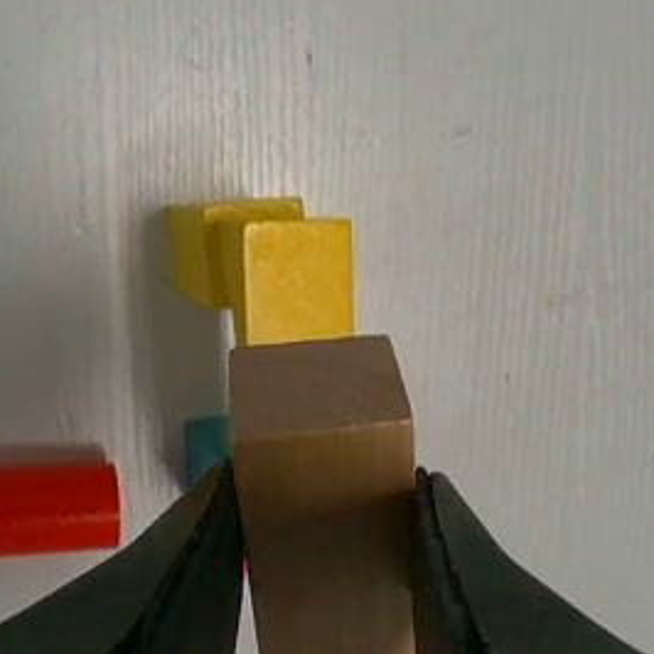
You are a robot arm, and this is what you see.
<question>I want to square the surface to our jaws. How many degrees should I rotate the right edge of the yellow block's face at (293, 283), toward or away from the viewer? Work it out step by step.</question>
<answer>Normal (right, down, forward): x=0.31, y=0.11, z=-0.94
Line between the fingertips: x=1.00, y=0.01, z=-0.05
Result: turn it 21 degrees toward the viewer</answer>
